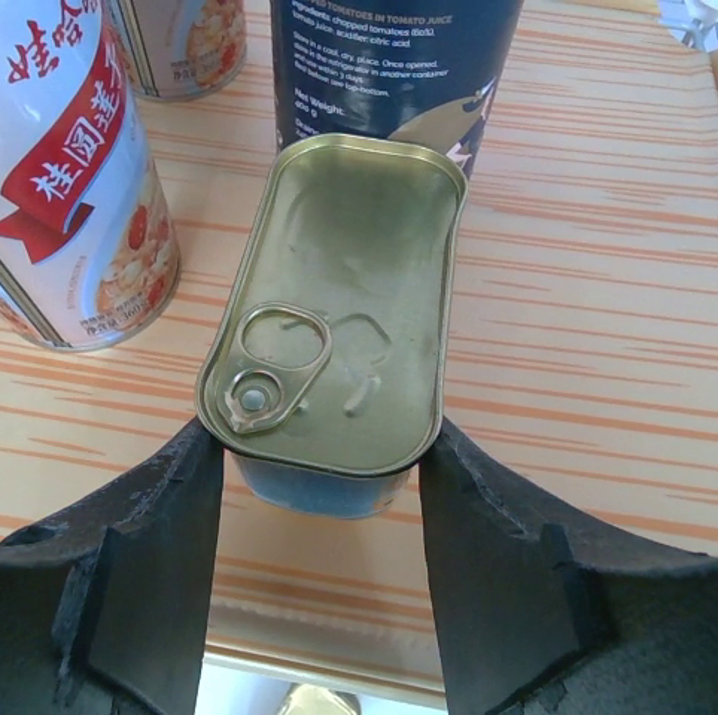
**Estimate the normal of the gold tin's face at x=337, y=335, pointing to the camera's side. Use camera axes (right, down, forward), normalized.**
x=0.05, y=-0.45, z=-0.89

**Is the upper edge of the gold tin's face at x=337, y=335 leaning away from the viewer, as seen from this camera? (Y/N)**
Y

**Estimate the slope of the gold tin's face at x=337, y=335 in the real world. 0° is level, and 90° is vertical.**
2 degrees.

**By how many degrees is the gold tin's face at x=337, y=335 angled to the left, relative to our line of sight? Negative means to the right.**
-1

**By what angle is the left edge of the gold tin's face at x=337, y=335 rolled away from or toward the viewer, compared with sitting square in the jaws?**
0 degrees.

